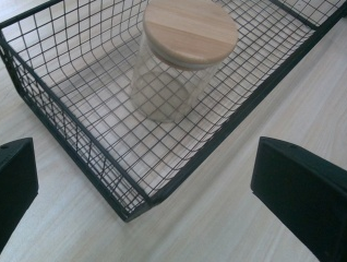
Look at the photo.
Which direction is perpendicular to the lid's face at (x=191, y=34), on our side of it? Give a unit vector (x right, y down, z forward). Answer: [0.30, -0.43, -0.85]
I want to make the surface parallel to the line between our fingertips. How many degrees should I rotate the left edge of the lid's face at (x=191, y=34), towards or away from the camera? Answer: turn it away from the camera by 6 degrees
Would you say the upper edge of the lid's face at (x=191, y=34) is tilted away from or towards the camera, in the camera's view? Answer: away
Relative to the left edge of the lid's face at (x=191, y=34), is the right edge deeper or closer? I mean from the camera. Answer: deeper
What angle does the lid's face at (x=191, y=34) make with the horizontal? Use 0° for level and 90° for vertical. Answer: 1 degree
